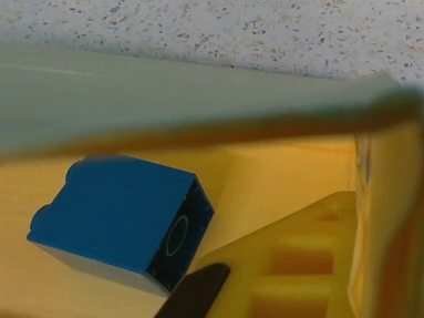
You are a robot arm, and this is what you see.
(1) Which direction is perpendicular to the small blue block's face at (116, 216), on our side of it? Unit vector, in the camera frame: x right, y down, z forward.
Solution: x=-0.23, y=-0.39, z=-0.89
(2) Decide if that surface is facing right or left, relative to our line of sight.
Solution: Left
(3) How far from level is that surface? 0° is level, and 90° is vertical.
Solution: 1 degree
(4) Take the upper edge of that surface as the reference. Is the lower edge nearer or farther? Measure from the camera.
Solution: Nearer
